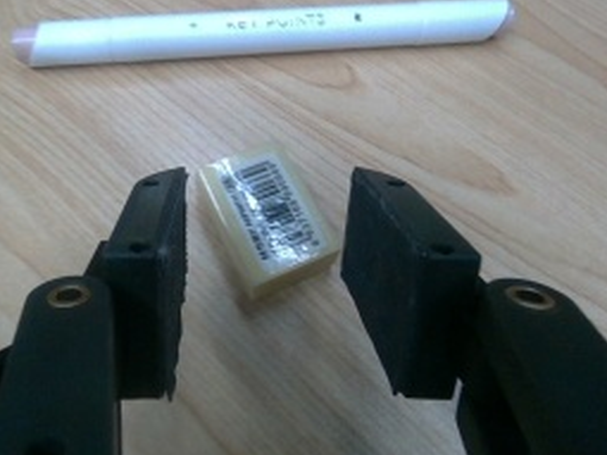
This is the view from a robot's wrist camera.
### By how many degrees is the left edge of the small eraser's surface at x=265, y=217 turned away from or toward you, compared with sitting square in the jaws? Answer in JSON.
{"direction": "away", "degrees": 2}

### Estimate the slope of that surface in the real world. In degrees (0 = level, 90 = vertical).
2°

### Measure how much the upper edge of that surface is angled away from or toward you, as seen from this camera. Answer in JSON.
{"direction": "away", "degrees": 24}

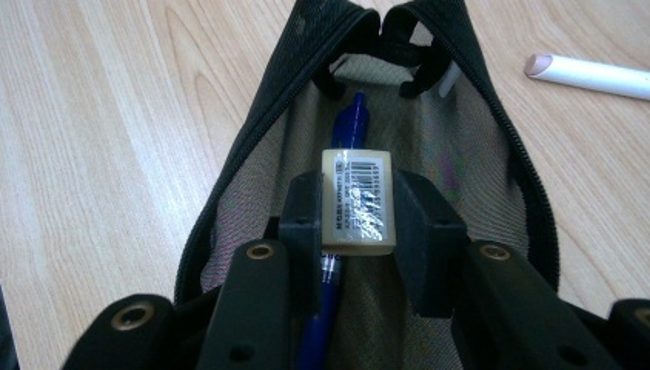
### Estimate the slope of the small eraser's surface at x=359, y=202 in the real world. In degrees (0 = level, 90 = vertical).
4°

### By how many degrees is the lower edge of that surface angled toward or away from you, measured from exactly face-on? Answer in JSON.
{"direction": "toward", "degrees": 16}

